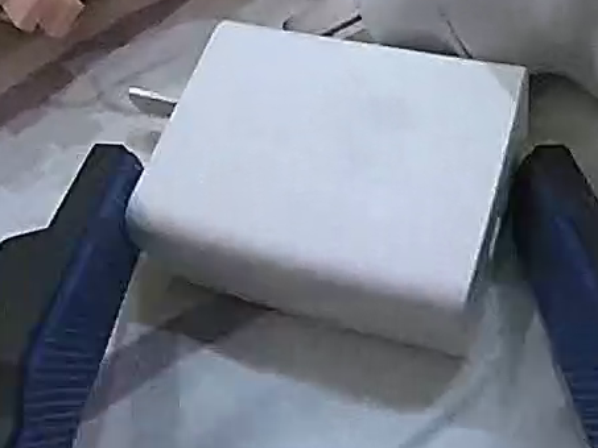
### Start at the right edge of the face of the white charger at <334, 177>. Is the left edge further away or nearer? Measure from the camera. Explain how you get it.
Normal (right, down, forward): x=-0.19, y=-0.37, z=-0.91
Result: further away

